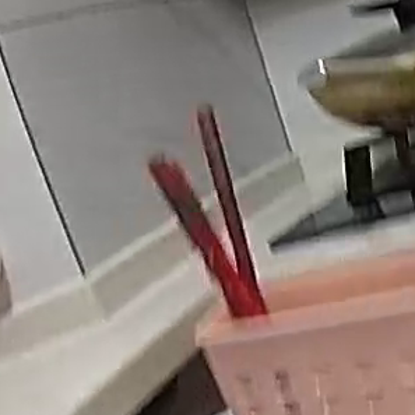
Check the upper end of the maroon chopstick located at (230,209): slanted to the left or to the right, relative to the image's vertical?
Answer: left
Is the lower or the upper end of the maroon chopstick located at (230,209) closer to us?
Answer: lower
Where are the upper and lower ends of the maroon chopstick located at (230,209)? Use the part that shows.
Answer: (203,105) and (258,314)
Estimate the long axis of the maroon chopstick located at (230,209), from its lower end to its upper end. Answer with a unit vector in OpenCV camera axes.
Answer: x=-0.26, y=-0.91, z=0.31
